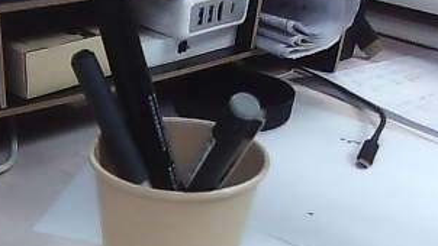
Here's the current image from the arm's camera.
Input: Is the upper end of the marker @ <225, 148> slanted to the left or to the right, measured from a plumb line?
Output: right
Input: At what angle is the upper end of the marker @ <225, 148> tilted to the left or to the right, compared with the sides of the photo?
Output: right by 31°
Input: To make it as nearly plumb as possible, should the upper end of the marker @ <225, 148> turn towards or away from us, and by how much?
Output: turn it away from us by 14°
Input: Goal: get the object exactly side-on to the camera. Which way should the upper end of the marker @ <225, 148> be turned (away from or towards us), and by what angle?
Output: turn it away from us by 35°
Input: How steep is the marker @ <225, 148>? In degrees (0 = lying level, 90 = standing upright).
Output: 67°
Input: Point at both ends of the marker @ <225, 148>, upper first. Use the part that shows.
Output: <255, 97> and <196, 196>
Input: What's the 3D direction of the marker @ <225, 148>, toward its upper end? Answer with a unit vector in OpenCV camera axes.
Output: (0.41, -0.73, -0.55)
